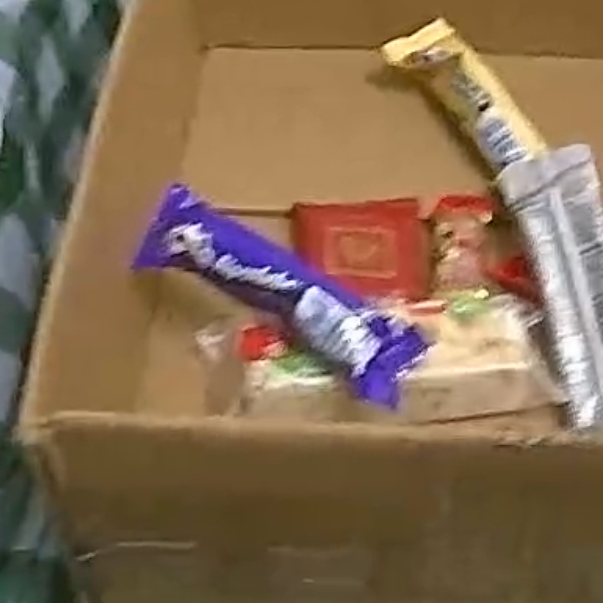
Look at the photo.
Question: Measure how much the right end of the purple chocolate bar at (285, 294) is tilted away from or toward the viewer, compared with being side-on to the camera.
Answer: Toward the viewer by 20°.

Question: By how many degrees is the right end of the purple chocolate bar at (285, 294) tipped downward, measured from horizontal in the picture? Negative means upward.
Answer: 34

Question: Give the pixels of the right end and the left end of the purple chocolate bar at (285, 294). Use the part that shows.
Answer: (414, 382) and (156, 207)

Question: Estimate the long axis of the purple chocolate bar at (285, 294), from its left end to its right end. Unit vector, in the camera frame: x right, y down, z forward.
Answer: x=0.79, y=0.53, z=-0.32

